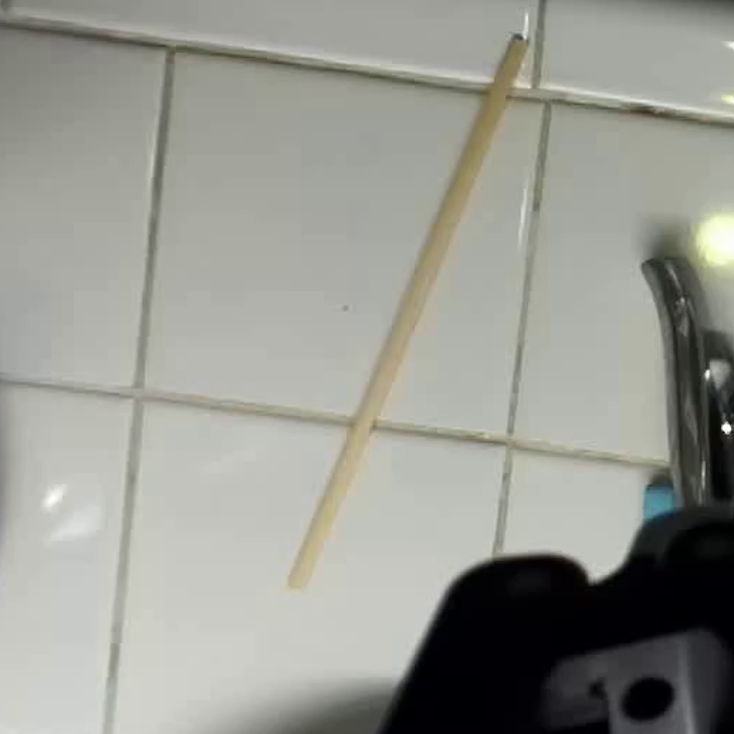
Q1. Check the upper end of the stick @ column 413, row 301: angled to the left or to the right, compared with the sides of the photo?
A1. right

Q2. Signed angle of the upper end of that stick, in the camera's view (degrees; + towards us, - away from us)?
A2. 13

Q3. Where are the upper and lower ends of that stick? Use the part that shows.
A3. column 521, row 37 and column 295, row 589

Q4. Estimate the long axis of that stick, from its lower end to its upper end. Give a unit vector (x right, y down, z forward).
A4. [0.32, -0.91, -0.28]

